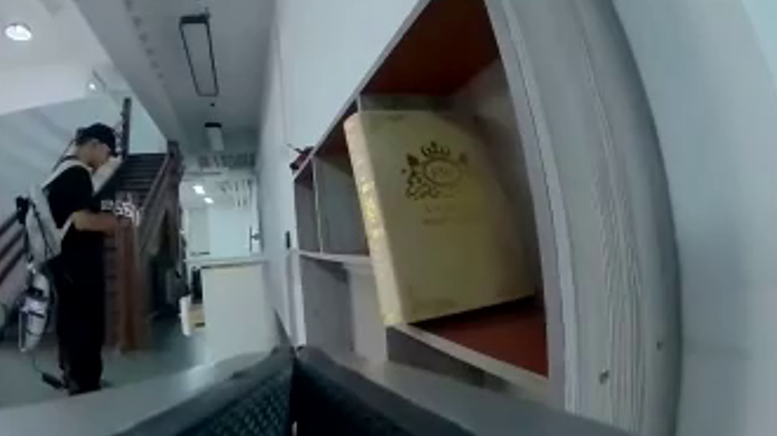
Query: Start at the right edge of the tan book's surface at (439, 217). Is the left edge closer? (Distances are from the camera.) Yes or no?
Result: Yes
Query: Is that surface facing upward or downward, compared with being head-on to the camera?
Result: Up
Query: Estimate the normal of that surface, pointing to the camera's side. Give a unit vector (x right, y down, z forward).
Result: x=0.32, y=-0.28, z=-0.91
